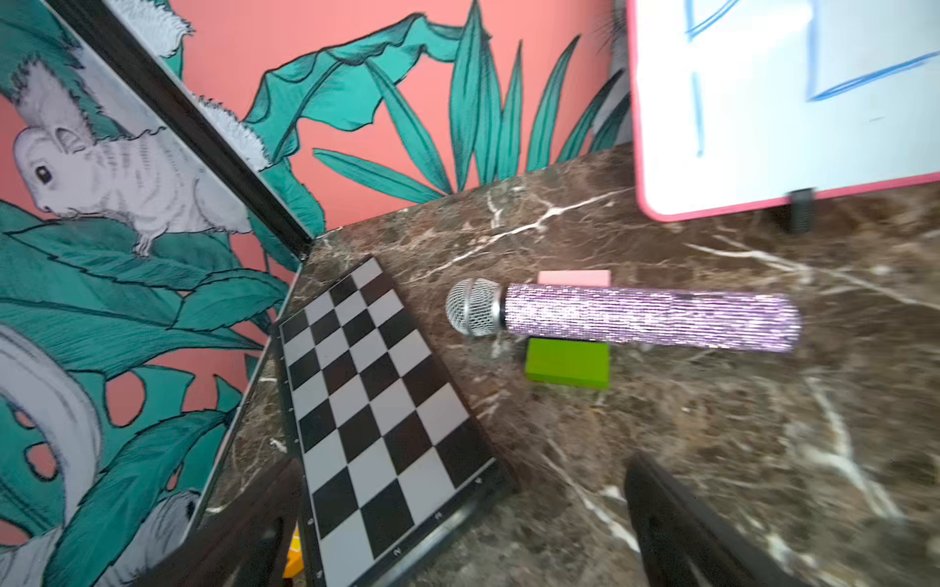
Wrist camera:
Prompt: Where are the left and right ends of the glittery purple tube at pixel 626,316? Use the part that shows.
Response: 504,309 and 800,325

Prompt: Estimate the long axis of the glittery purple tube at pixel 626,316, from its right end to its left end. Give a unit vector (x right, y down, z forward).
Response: [-0.92, -0.03, 0.39]

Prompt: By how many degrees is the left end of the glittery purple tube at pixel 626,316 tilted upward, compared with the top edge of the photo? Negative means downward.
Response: 3

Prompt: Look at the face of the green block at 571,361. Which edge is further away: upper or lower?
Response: upper

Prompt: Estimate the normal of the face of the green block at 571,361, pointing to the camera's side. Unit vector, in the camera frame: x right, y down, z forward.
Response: [-0.33, -0.55, -0.77]

